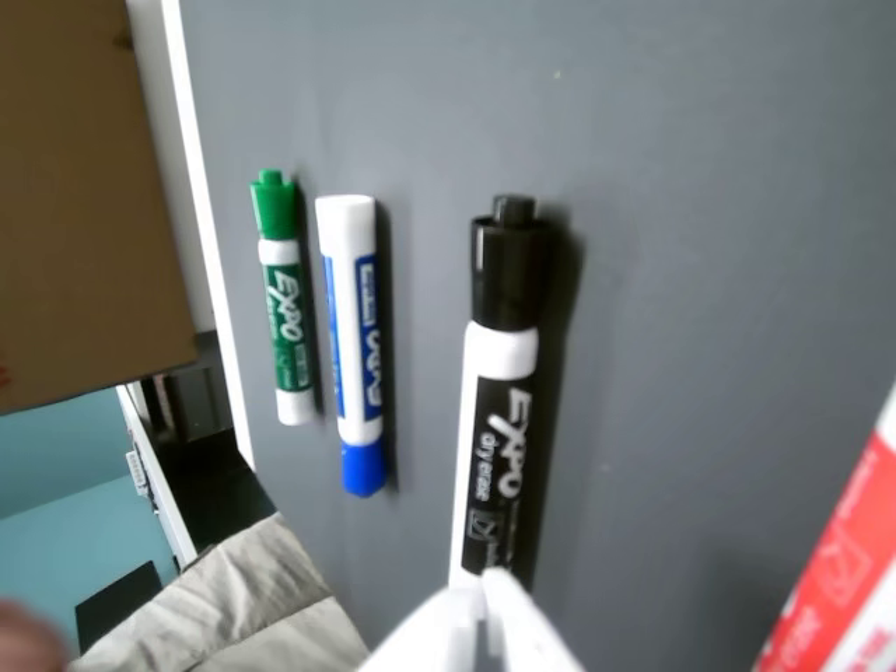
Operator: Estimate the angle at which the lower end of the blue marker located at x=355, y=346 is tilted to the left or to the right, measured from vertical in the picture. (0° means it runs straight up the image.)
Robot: 3 degrees right
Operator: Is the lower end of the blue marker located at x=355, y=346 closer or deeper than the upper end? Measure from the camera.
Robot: deeper
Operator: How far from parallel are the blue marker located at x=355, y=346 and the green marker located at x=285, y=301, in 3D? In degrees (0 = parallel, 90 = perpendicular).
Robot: 1 degree
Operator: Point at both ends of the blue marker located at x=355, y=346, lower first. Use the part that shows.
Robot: x=364, y=496 and x=345, y=195
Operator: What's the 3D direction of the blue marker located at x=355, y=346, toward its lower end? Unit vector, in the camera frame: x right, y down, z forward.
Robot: [-0.02, 0.92, 0.39]
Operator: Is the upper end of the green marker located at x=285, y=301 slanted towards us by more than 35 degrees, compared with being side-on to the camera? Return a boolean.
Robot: false
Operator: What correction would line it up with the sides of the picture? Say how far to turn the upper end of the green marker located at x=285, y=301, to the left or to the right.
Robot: turn it 7 degrees right
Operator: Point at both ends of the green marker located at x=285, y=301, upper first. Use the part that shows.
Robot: x=270, y=170 and x=299, y=424
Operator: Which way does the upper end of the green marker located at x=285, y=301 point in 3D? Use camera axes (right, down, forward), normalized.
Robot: [0.03, -0.92, -0.40]
